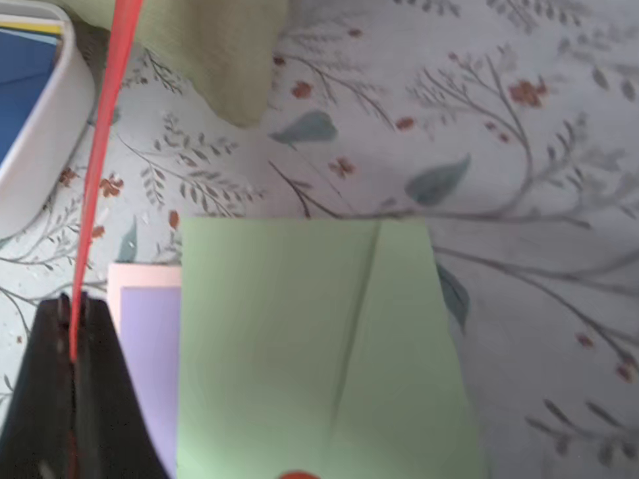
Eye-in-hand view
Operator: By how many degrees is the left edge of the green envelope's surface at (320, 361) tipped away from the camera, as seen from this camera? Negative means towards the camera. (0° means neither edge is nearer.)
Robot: 3
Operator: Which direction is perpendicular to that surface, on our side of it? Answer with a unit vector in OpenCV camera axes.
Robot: [-0.04, -0.30, -0.95]
